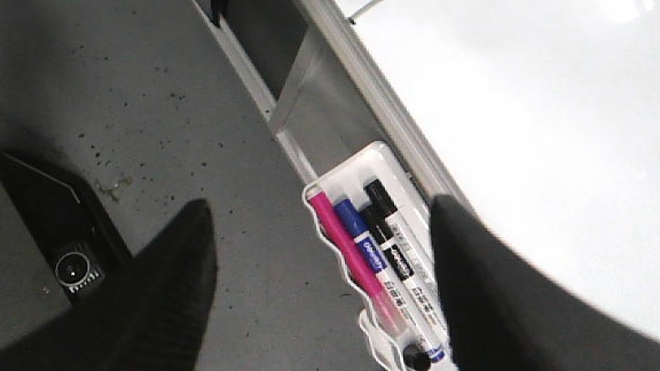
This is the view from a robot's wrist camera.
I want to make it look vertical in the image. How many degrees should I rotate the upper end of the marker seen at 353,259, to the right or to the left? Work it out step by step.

Ends: upper 309,191; lower 401,333
Result: Turn it right by 33 degrees

